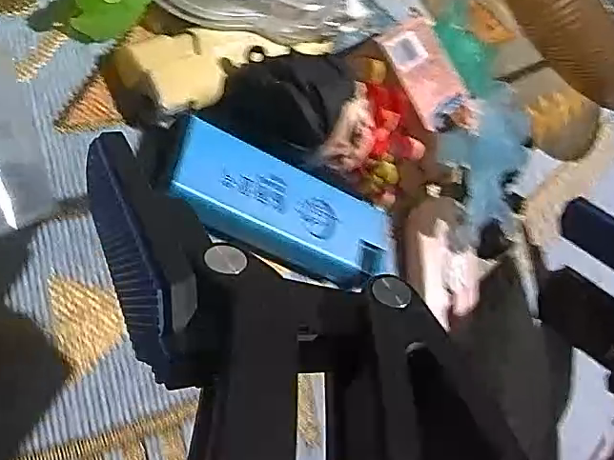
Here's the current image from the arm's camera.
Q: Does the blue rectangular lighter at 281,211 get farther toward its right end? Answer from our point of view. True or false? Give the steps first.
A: Ends: right 394,269; left 166,150
Axis, left to right (right, down, forward): (0.75, 0.40, 0.54)
Result: True.
